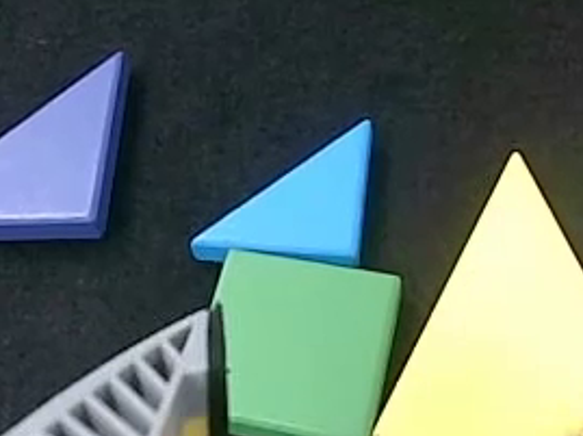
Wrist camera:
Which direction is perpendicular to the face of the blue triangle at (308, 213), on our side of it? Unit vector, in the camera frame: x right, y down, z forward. x=-0.10, y=-0.49, z=-0.87
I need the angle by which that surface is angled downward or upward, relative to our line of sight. upward by 30 degrees
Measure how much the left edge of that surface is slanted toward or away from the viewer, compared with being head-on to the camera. away from the viewer by 6 degrees
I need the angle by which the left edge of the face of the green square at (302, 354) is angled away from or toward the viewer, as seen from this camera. away from the viewer by 5 degrees
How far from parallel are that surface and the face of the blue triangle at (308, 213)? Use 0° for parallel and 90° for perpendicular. 1 degree
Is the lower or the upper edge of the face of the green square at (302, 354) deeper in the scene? the upper edge
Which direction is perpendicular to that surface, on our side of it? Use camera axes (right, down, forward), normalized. x=-0.09, y=-0.47, z=-0.88
